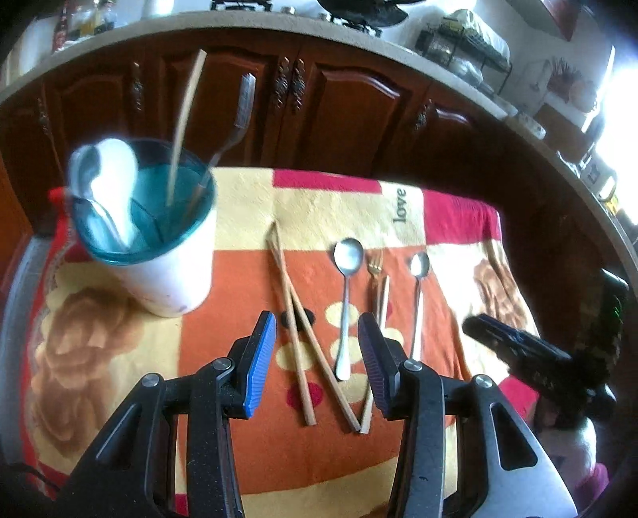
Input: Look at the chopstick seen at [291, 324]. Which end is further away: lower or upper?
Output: upper
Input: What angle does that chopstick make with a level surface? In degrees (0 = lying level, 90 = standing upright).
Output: 2 degrees
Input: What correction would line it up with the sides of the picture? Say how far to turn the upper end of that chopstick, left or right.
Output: turn it 10 degrees right
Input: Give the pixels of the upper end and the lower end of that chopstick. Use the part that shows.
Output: [276, 220] and [311, 425]
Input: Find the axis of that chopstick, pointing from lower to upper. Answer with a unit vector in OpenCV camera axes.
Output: x=-0.20, y=-0.83, z=0.52
